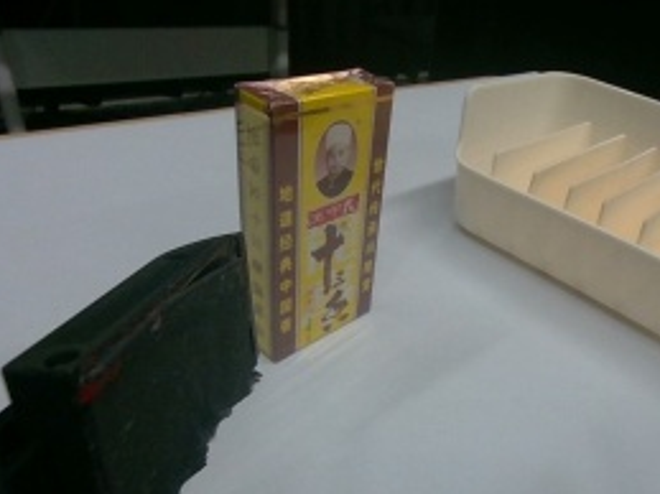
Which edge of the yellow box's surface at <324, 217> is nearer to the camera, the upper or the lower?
the upper edge

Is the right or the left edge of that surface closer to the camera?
the left edge

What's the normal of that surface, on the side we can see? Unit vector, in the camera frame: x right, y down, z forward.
x=0.63, y=0.44, z=-0.65

